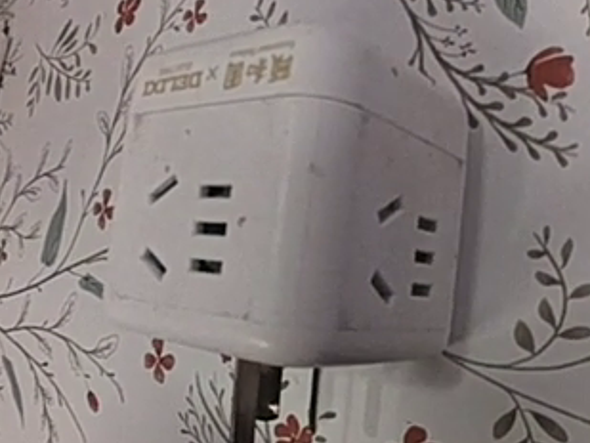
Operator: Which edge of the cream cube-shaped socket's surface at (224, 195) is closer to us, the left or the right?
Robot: Right.
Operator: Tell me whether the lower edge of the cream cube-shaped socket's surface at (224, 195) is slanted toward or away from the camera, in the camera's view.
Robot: Toward.
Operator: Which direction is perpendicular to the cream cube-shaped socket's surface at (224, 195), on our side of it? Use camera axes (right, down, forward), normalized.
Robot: x=-0.62, y=-0.13, z=-0.77
